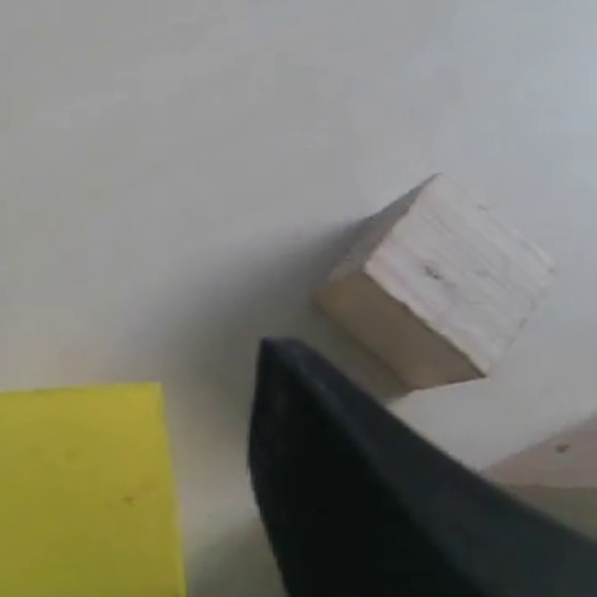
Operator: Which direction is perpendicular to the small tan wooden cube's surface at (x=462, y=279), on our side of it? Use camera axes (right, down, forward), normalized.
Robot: [0.34, -0.20, -0.92]
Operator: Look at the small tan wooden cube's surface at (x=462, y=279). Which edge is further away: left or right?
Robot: right
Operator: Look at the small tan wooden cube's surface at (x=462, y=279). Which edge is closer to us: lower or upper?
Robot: lower
